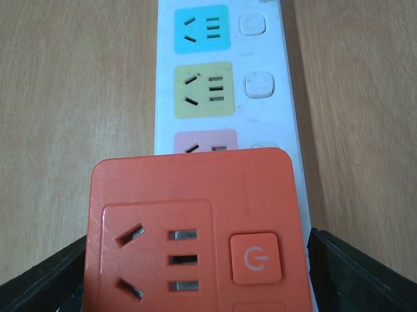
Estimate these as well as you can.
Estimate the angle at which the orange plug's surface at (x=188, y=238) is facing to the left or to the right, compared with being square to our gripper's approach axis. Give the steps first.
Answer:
Normal (right, down, forward): x=-0.06, y=-0.27, z=-0.96
Fingers: x=0.00, y=-0.44, z=0.90
Result: Left by 4°
